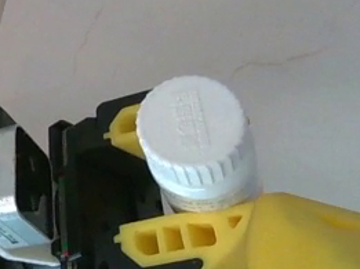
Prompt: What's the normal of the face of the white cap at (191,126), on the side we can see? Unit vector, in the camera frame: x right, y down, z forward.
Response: x=-0.09, y=-0.41, z=-0.91

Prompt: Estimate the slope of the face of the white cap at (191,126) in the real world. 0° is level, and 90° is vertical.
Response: 29 degrees

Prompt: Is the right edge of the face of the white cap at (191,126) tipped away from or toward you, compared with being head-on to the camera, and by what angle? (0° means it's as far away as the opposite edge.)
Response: Toward me by 5 degrees

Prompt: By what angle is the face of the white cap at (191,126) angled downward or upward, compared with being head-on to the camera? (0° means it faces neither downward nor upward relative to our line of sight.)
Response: Upward by 25 degrees

